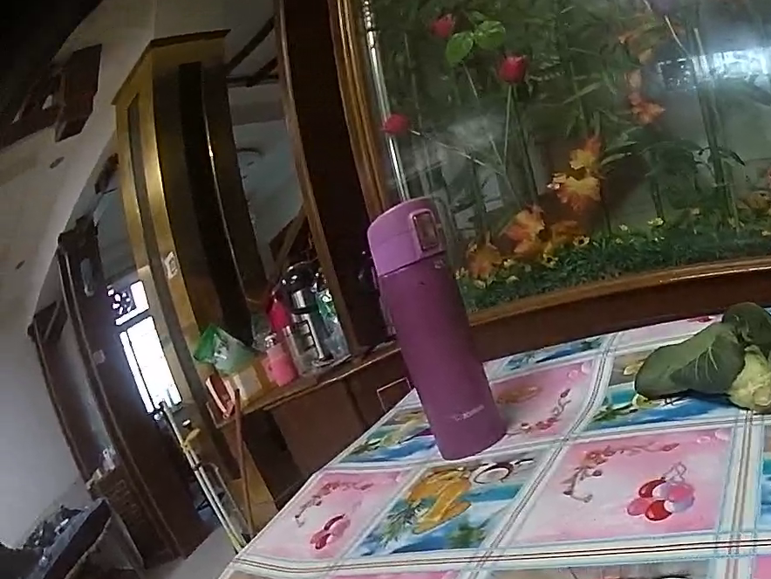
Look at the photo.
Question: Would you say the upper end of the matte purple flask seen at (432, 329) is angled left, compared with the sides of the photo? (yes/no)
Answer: Yes.

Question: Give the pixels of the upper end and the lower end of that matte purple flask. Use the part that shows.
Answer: (396, 204) and (476, 454)

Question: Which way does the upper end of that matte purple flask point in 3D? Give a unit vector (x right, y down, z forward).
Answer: x=-0.35, y=-0.94, z=-0.06

